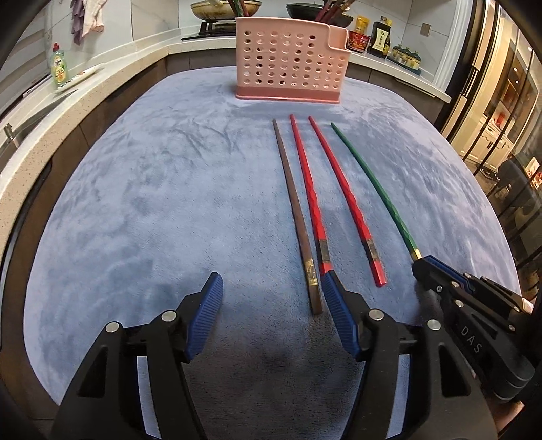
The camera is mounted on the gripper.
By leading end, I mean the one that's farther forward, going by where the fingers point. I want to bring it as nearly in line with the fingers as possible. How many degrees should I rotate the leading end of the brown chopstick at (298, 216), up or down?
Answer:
turn it down by 40°
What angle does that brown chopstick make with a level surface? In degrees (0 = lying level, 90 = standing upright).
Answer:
1°
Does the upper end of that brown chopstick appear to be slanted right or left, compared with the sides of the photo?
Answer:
left
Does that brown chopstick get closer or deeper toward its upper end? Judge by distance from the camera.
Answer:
deeper
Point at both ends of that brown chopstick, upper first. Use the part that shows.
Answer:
(273, 119) and (318, 314)
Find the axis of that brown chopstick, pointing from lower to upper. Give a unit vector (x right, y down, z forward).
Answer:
x=-0.11, y=-0.82, z=0.57
